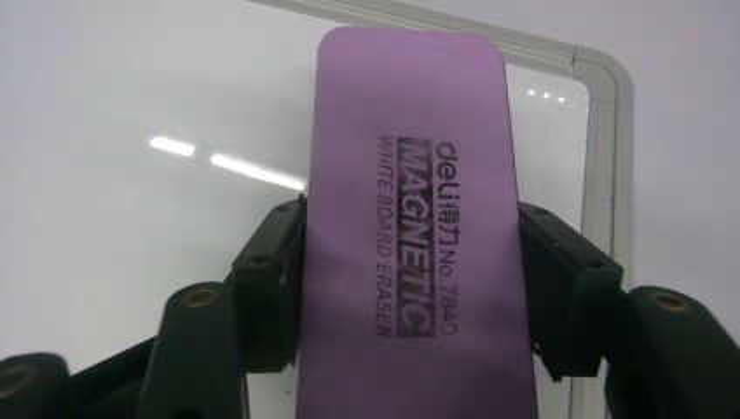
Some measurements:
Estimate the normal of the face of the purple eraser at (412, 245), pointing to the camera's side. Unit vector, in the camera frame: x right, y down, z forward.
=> x=0.06, y=-0.22, z=-0.97
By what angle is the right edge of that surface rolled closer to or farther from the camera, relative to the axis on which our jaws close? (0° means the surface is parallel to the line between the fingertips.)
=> 3 degrees farther from the camera.
